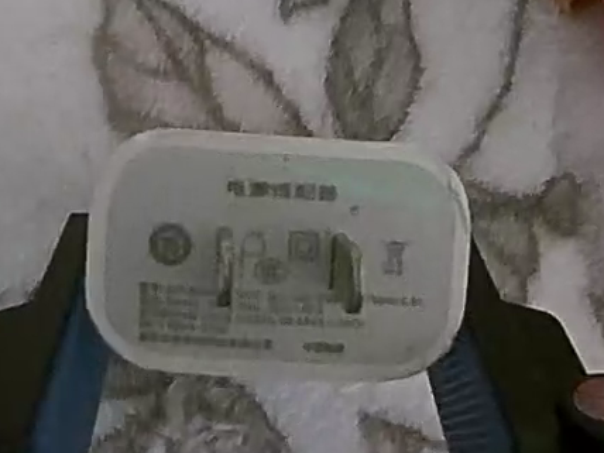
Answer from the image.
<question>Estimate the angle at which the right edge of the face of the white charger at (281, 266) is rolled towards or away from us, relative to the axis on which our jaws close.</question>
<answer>0°</answer>
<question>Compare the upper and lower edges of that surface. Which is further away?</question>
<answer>lower</answer>
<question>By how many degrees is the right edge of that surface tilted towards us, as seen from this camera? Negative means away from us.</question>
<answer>-2</answer>
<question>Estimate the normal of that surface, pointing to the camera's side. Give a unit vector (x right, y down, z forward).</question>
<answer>[0.06, 0.10, -0.99]</answer>
